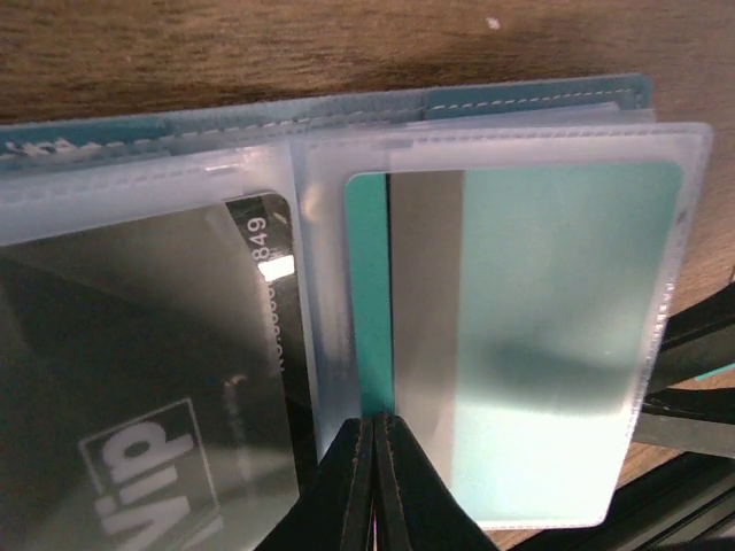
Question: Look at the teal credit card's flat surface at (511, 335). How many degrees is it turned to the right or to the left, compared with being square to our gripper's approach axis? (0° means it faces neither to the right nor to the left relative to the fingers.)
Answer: 2 degrees to the right

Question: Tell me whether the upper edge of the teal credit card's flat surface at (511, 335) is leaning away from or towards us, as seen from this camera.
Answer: towards us

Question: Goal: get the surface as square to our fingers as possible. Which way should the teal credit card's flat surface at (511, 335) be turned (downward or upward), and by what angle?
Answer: turn it 1 degree upward

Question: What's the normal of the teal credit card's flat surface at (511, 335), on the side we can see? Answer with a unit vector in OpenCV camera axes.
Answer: [0.03, 0.43, -0.90]

